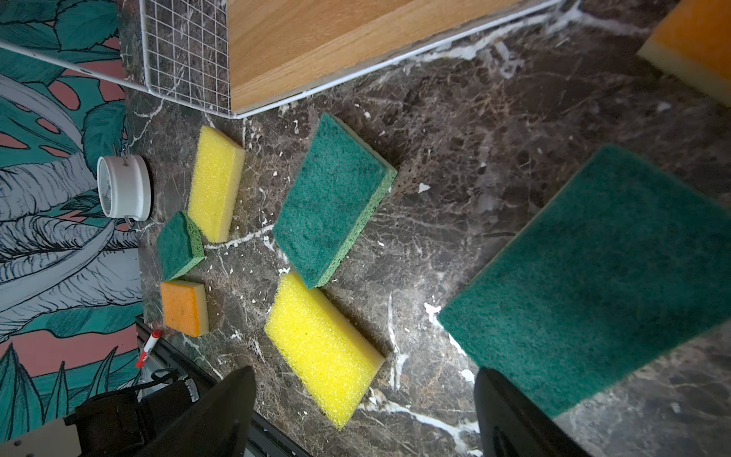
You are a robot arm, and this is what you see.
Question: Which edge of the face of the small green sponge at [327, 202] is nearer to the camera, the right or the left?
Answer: The right edge

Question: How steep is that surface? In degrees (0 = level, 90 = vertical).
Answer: 0°

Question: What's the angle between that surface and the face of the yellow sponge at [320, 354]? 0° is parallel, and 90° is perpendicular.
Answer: 1°

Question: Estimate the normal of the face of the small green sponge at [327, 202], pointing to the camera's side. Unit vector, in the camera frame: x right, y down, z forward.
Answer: (-0.56, 0.07, -0.82)

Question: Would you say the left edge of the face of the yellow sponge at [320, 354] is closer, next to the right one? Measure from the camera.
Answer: No

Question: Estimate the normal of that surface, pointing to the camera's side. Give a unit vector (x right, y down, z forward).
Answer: (-0.56, 0.05, -0.82)

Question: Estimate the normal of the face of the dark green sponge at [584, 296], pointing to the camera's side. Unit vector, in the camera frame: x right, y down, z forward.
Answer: (-0.56, 0.06, -0.83)

